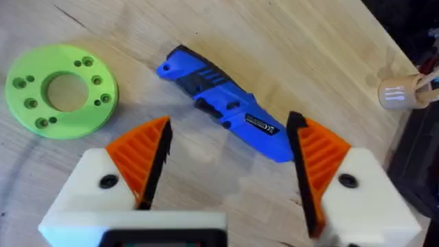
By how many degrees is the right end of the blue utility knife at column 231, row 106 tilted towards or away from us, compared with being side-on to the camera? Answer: Away by 13 deg.
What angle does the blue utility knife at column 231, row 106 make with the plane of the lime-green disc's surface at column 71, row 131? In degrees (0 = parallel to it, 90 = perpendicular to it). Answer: 5 deg.
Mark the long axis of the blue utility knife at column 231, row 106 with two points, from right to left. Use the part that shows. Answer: column 292, row 158 and column 169, row 53
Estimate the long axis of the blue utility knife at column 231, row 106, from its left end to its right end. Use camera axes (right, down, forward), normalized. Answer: [0.76, 0.62, 0.21]
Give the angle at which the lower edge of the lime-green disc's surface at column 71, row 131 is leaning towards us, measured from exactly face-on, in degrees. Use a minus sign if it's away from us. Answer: 0
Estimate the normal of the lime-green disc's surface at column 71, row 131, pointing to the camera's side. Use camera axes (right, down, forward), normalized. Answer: [0.41, -0.03, -0.91]
